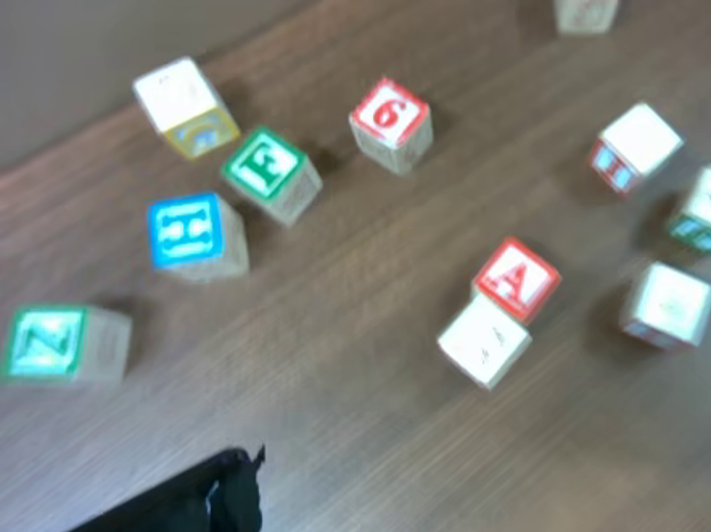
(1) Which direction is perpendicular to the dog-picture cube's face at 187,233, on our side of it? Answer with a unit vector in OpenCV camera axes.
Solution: [-0.19, -0.25, -0.95]
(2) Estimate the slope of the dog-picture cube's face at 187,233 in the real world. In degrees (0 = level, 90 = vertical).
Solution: 1°.
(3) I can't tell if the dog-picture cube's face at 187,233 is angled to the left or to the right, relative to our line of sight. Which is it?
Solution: Left.
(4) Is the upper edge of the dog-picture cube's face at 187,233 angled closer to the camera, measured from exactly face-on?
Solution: No.
